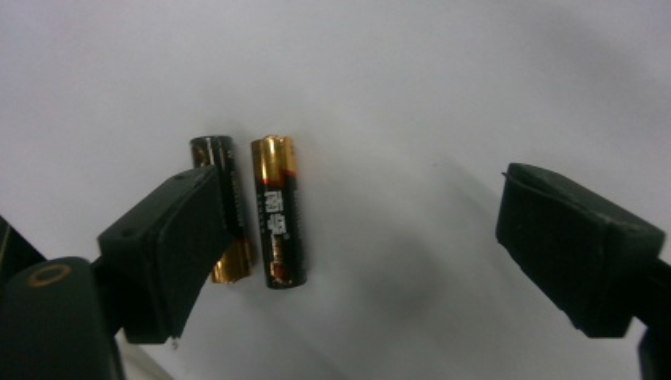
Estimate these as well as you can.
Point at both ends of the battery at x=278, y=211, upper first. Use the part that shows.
x=271, y=136 and x=285, y=288
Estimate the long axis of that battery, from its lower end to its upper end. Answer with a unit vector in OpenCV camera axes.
x=-0.09, y=-0.99, z=-0.05
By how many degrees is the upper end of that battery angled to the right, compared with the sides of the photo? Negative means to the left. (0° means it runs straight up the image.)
-6
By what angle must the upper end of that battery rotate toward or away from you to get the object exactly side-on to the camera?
Turn it away from me by 6°
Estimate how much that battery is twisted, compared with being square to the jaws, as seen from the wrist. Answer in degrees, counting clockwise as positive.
-6
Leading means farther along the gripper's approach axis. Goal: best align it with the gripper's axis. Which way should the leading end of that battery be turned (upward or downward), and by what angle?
Turn it down by 75°
